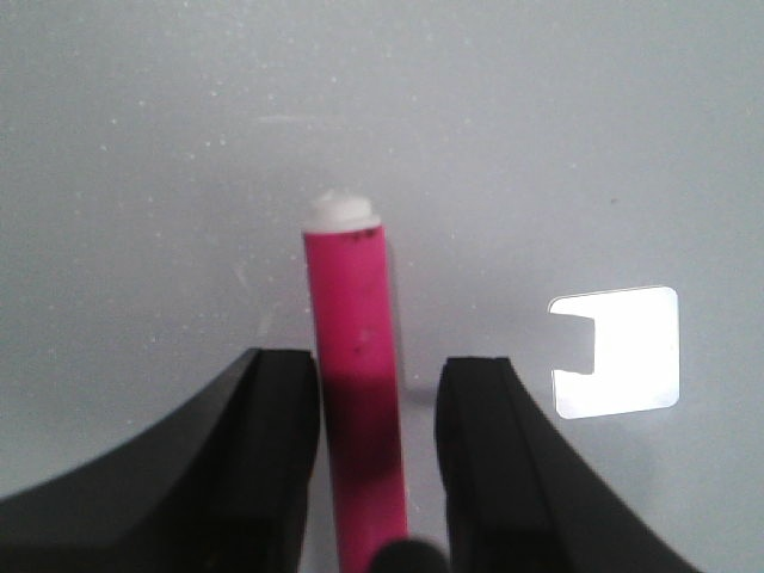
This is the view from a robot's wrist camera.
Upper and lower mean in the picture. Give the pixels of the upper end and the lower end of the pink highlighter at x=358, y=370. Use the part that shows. x=345, y=192 and x=373, y=571
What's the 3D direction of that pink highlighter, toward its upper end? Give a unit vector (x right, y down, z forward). (-0.06, -0.96, -0.28)
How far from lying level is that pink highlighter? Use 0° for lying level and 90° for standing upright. 3°
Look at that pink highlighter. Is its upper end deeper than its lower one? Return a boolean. False
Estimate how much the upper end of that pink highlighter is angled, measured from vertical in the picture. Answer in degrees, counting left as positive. 4
